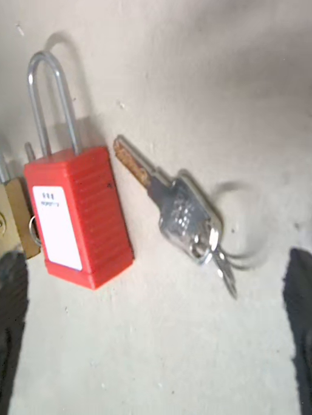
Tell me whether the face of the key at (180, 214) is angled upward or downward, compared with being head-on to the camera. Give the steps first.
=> Normal (right, down, forward): (-0.71, 0.39, -0.59)
Result: Down.
